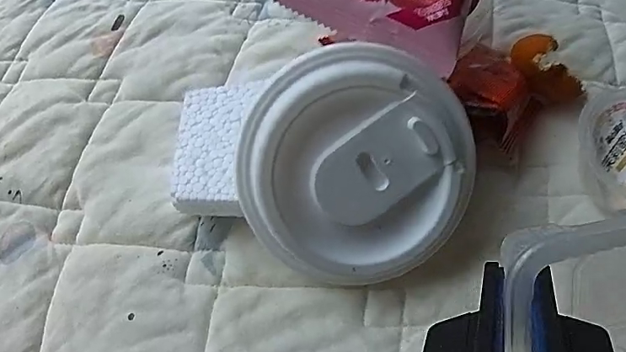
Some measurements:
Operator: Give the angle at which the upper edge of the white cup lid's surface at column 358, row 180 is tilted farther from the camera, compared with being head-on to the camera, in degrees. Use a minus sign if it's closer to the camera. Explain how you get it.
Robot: Normal (right, down, forward): [0.05, 0.24, -0.97]
Result: -15
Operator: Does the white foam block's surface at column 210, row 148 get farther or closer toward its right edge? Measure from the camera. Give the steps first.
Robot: Normal (right, down, forward): [-0.11, -0.52, -0.85]
Result: Closer.
